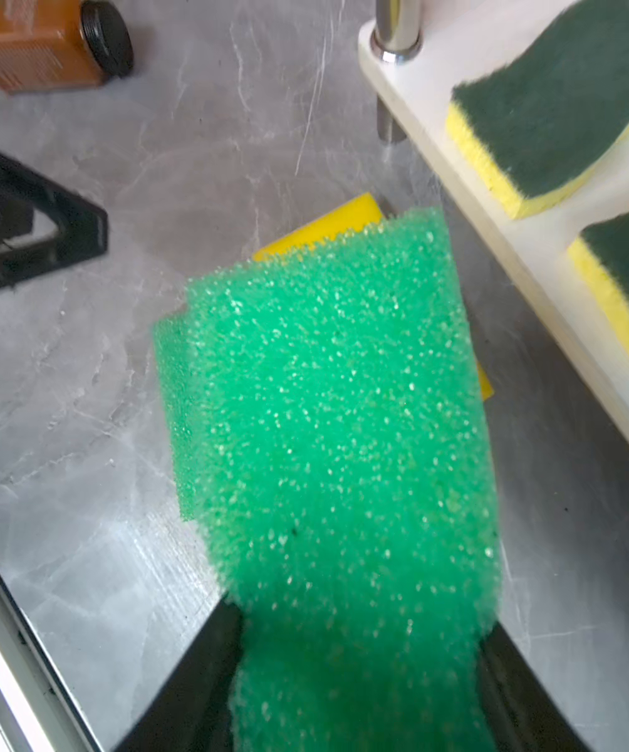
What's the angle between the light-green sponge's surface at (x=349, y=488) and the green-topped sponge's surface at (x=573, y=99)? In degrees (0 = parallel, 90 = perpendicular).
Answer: 3 deg.
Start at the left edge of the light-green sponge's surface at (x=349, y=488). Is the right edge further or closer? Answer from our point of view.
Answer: Closer.
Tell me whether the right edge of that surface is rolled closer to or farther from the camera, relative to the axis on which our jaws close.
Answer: Closer.
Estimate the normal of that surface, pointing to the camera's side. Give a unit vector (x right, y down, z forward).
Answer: x=-0.23, y=-0.22, z=-0.95
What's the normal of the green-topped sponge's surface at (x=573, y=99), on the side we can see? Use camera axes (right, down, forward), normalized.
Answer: x=-0.19, y=-0.25, z=-0.95
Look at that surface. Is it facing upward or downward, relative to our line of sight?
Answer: Up.
